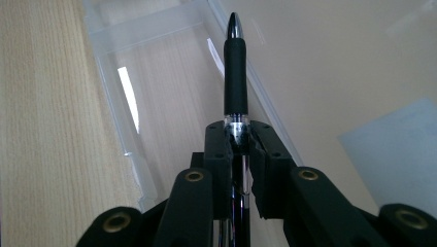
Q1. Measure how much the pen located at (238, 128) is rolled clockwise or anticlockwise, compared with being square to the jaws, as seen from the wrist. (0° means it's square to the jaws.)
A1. 2 degrees anticlockwise.

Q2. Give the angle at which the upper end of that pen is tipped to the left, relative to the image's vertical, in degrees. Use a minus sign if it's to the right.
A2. 2

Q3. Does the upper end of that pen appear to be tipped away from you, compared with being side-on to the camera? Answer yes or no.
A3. Yes.

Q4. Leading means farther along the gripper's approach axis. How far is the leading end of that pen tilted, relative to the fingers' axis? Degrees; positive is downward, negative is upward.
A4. -63

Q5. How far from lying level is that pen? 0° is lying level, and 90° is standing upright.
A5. 8 degrees.

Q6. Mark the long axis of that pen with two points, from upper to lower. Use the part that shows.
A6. (234, 12) and (242, 246)

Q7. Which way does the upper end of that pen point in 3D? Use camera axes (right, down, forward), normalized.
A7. [-0.02, -0.99, 0.16]

